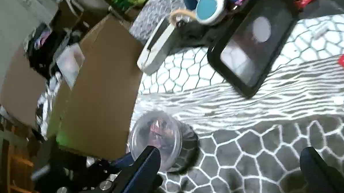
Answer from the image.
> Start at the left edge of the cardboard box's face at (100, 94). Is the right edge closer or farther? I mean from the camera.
Farther
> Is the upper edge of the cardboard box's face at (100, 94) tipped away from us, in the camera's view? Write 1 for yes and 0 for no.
1
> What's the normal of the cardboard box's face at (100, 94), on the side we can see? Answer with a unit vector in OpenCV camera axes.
(0.78, -0.12, -0.62)
